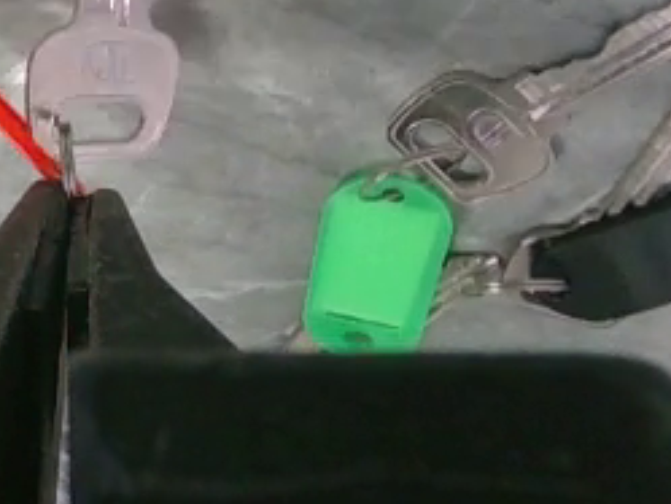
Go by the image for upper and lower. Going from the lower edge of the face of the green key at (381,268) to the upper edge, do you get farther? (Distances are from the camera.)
no
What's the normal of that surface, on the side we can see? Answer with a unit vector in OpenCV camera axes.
x=-0.14, y=0.72, z=-0.68
